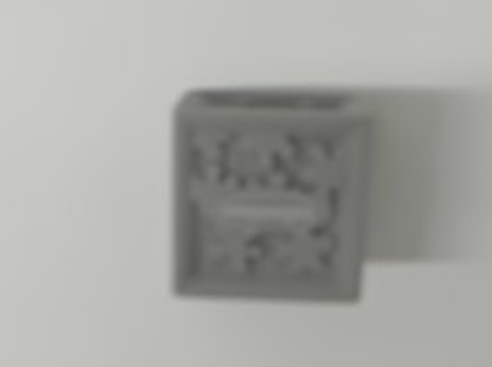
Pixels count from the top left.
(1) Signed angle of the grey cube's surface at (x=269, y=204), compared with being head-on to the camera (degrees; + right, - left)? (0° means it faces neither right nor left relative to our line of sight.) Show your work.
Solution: Normal (right, down, forward): x=-0.03, y=0.15, z=-0.99
Result: -1
